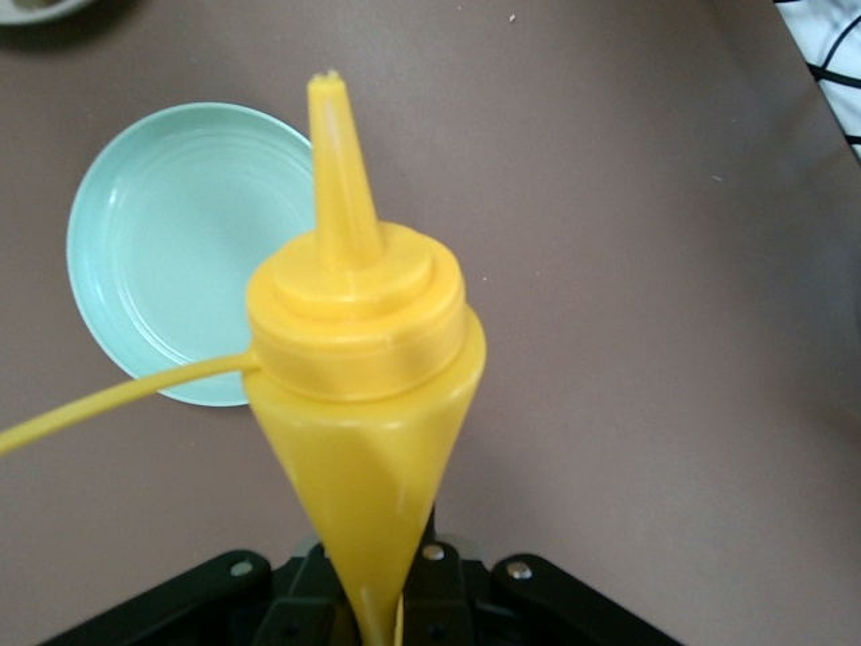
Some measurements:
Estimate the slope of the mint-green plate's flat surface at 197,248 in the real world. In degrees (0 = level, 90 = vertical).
2°
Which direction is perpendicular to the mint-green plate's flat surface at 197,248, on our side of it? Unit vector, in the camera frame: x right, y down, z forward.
[-0.01, 0.10, -0.99]
